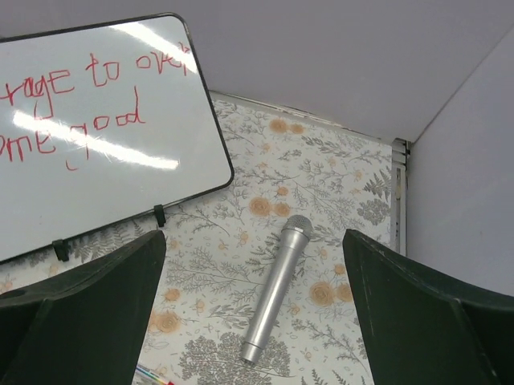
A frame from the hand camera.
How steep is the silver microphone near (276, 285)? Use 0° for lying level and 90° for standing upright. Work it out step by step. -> Ends: upper (302, 215); lower (248, 362)
Axis, lower to upper (right, down, forward): (0.37, -0.81, 0.45)
Up: (0.13, -0.51, -0.85)
Result: 5 degrees
